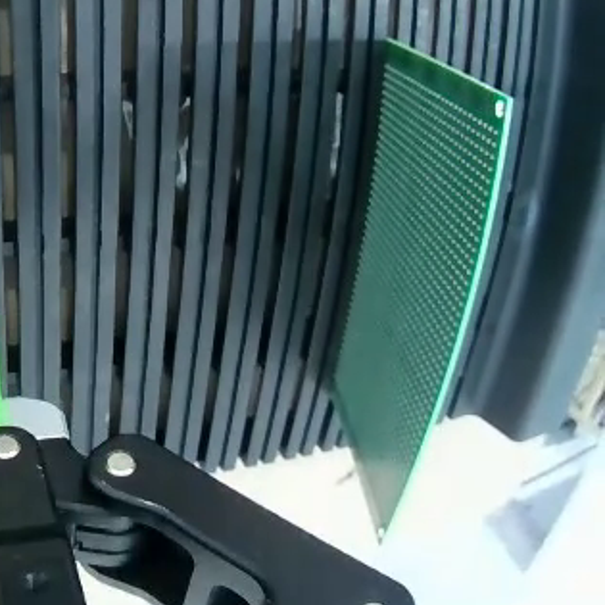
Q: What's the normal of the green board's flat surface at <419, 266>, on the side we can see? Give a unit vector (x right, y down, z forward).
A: [-0.96, -0.02, -0.27]
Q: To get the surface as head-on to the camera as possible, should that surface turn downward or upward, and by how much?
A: turn it downward by 1 degree
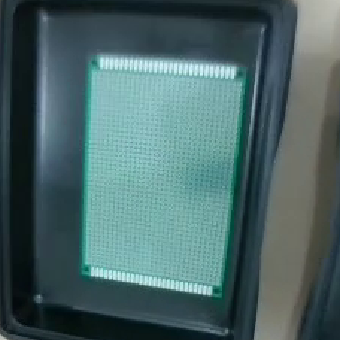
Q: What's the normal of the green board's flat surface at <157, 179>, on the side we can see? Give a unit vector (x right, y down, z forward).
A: [-0.21, 0.18, -0.96]
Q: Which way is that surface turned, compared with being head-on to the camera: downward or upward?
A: downward
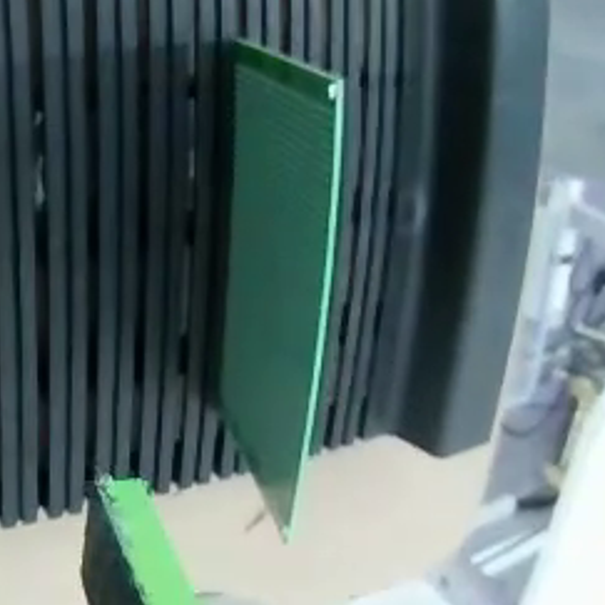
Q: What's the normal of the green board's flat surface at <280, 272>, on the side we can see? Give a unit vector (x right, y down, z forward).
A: [-0.92, 0.06, -0.39]
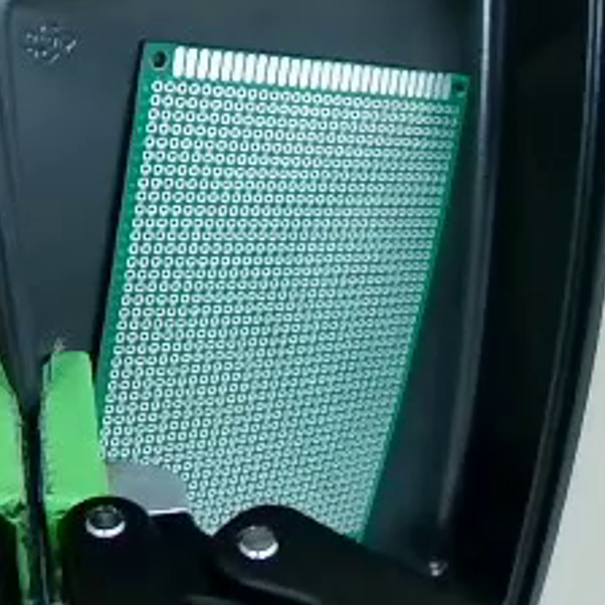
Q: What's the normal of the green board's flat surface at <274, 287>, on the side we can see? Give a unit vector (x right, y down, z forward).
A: [0.55, 0.37, -0.75]
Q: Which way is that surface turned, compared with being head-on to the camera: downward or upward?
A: downward
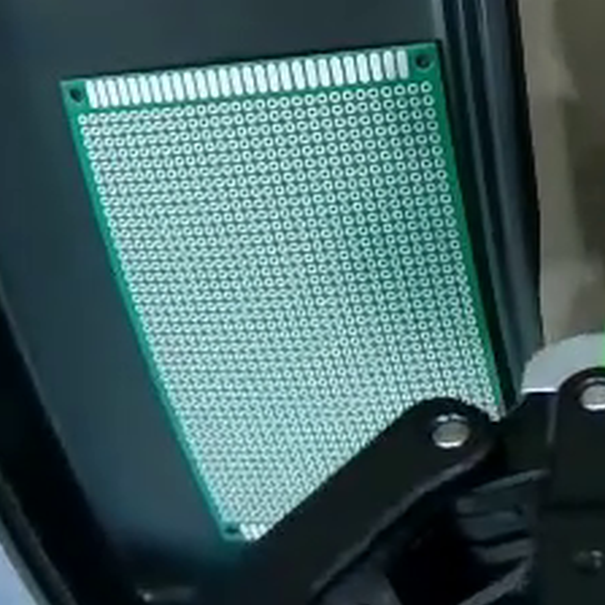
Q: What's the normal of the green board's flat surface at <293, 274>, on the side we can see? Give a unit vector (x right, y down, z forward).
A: [-0.19, 0.51, -0.84]
